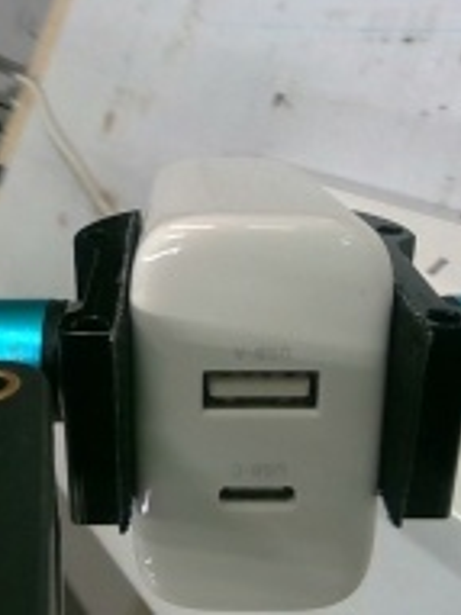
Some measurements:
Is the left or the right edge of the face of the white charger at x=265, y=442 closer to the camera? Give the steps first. Normal (right, down, forward): x=0.08, y=0.31, z=-0.95
Result: The left edge
